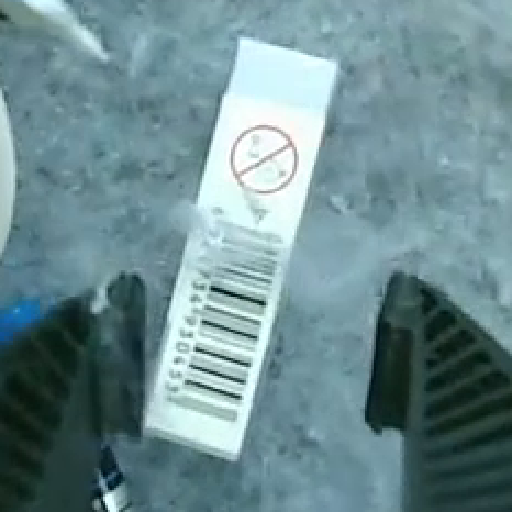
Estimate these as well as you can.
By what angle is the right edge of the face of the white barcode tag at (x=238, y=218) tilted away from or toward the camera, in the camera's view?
2 degrees toward the camera
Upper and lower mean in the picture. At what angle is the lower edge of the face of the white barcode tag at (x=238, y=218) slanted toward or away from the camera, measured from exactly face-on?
6 degrees away from the camera
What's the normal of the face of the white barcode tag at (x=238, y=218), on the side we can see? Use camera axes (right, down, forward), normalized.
x=-0.01, y=0.15, z=-0.99
